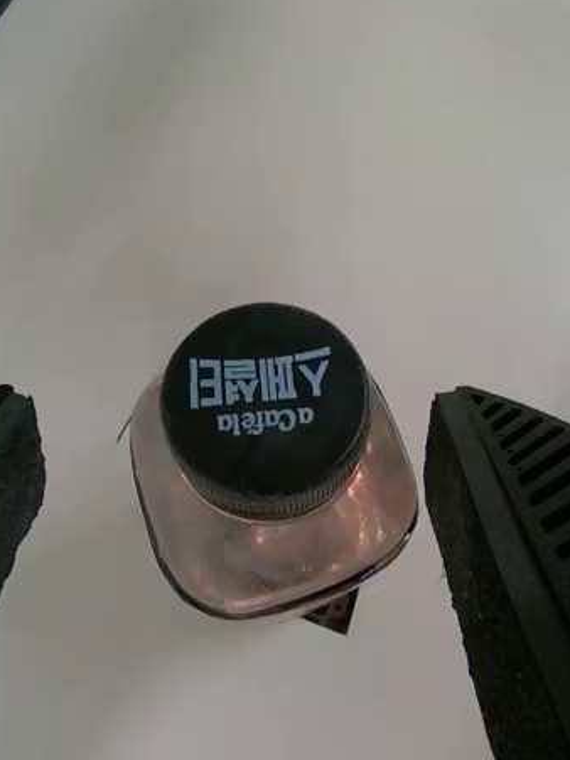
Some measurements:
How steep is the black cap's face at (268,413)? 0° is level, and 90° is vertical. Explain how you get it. Normal (right, down, forward): x=0.02, y=-0.35, z=-0.94
Up: x=0.00, y=-0.36, z=-0.93
Result: 1 deg
